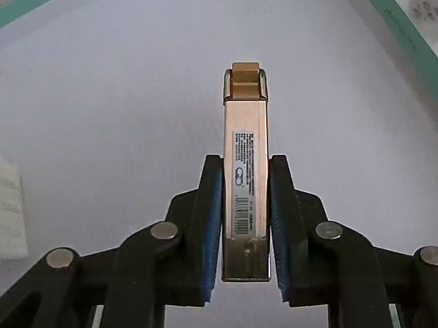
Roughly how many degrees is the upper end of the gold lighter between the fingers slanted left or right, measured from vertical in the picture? 0 deg
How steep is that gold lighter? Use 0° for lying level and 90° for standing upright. 6 deg
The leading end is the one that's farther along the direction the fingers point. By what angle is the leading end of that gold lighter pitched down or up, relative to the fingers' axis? 44 deg up
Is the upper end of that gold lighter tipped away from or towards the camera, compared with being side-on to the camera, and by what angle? 17 deg away from the camera
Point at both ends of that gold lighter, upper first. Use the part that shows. (243, 63) and (245, 281)
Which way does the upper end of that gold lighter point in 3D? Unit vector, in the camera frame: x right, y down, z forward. (0.02, -0.96, 0.28)
